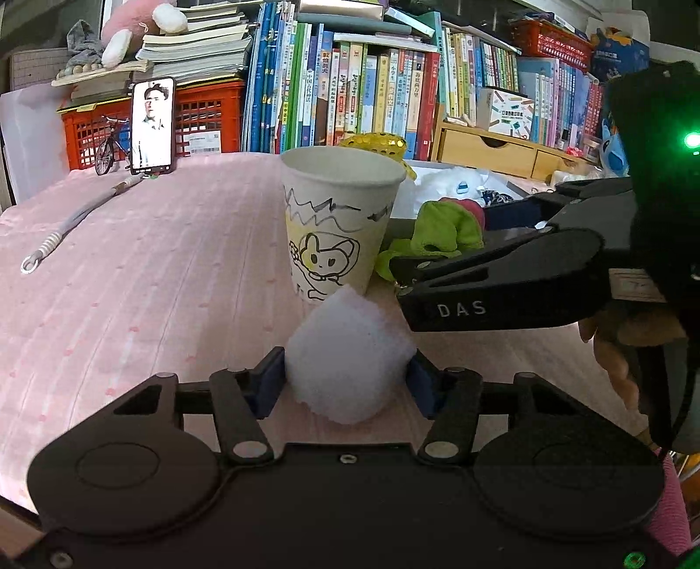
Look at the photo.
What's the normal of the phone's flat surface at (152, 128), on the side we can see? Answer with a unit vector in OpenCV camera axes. (0.25, 0.36, -0.90)
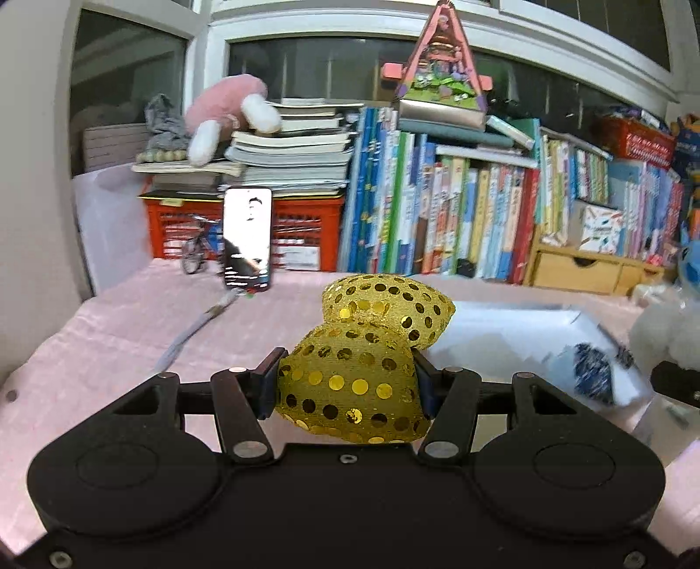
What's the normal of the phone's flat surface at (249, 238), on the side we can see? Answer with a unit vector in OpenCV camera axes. (0.04, 0.19, -0.98)
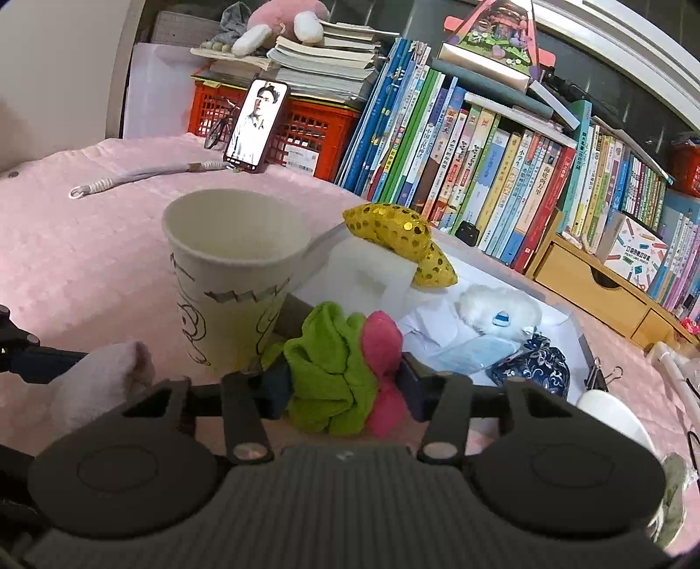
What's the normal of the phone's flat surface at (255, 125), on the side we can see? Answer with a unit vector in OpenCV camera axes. (-0.24, 0.21, -0.95)
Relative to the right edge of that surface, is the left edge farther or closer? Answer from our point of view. farther
